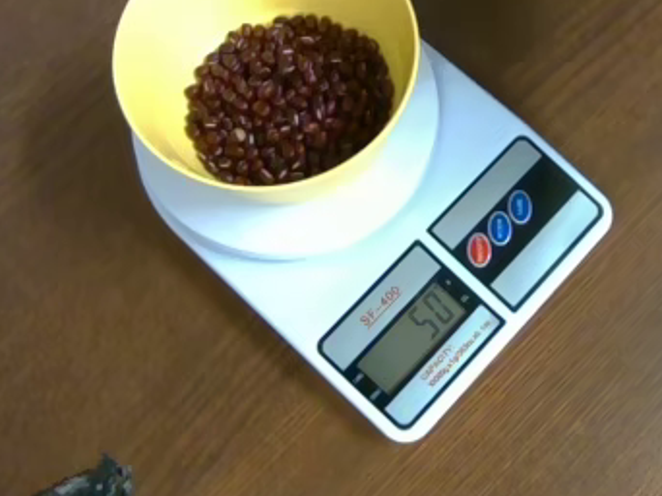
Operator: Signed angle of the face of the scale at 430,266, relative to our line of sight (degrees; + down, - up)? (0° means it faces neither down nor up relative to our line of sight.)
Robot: -12
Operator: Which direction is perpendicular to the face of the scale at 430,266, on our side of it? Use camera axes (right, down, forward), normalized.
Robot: [-0.07, -0.23, -0.97]
